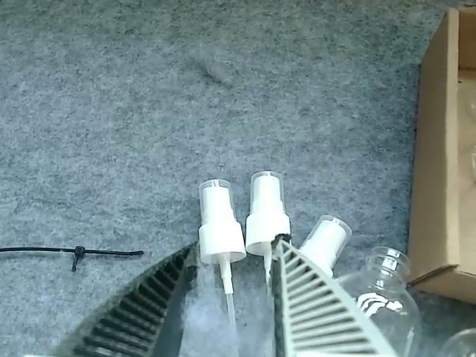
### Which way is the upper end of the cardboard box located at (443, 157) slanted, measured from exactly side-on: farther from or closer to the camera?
farther

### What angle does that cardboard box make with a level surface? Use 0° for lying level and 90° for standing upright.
2 degrees

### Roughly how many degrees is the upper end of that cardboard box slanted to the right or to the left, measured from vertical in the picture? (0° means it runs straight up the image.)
3 degrees right

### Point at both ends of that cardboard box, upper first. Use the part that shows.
(449, 9) and (436, 296)

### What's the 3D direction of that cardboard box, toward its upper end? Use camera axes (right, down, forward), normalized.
[0.23, -0.88, 0.41]

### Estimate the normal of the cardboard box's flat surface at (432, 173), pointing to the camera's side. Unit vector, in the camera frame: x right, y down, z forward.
[-0.98, -0.19, 0.10]

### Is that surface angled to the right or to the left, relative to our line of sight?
left

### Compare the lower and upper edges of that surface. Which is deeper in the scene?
upper

